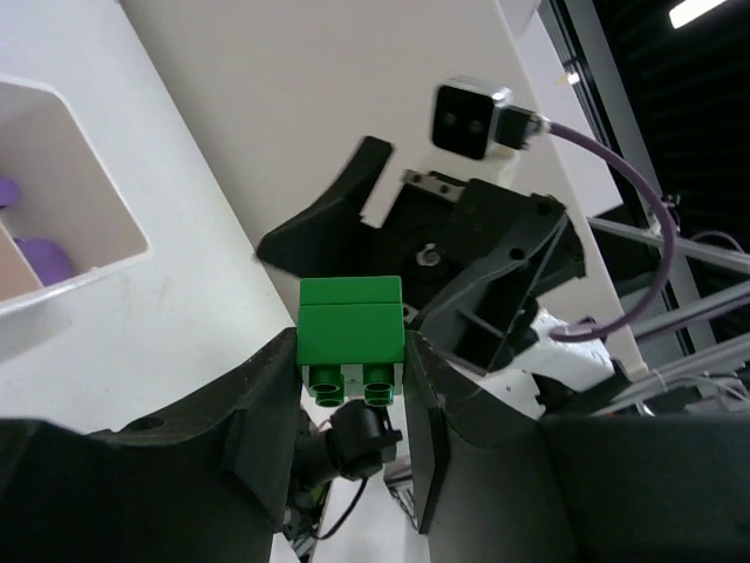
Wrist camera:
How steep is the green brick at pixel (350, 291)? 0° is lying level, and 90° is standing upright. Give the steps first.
Ends: right (400, 289); left (300, 293)
Axis, left to right (right, down, forward): x=1.00, y=-0.04, z=0.02
Up: x=0.89, y=-0.42, z=-0.17
Result: 65°

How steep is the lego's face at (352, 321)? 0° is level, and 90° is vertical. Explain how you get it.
Normal (right, down, forward): x=0.00, y=-0.47, z=-0.88
Up: x=0.89, y=-0.42, z=-0.17
Result: 69°

